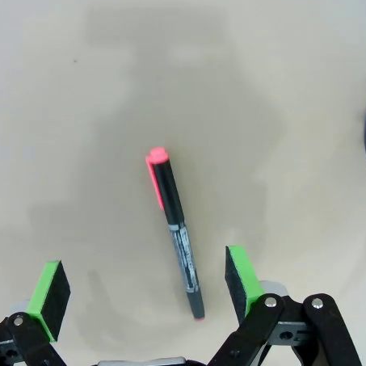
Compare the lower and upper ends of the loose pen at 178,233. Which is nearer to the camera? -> The upper end.
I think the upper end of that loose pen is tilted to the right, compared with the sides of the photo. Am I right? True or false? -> False.
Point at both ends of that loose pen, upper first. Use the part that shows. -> 154,148 and 201,318
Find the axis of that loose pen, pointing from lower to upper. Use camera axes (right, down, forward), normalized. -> x=-0.24, y=-0.90, z=-0.36
